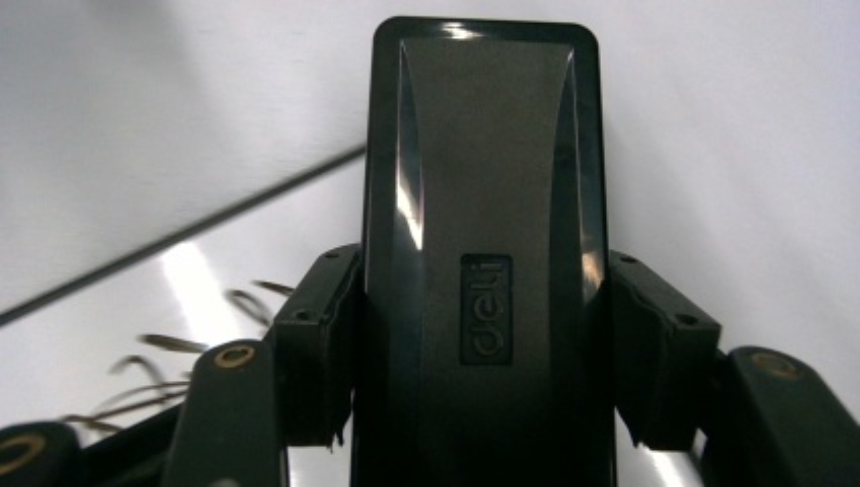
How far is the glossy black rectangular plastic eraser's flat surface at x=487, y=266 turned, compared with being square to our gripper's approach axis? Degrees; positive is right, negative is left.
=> -2
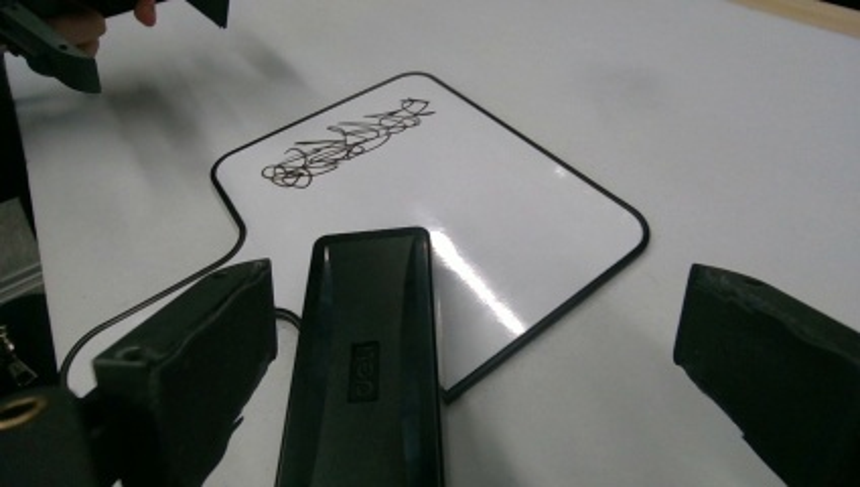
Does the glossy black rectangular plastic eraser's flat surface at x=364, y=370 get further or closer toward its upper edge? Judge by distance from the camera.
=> further
